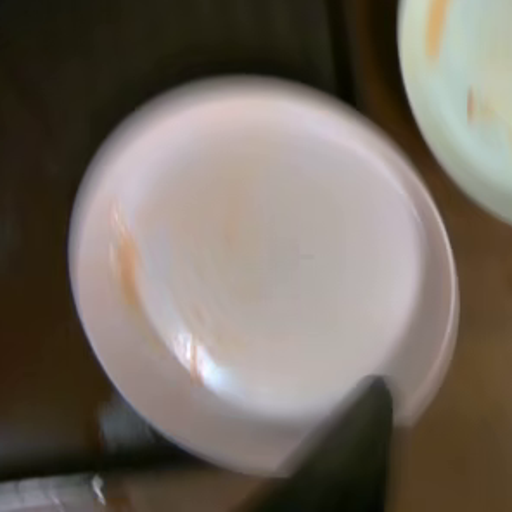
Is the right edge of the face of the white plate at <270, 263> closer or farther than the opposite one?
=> Closer
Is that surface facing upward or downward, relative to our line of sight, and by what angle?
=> Down by 15 deg
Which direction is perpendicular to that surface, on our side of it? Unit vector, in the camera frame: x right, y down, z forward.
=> x=-0.29, y=0.23, z=-0.93
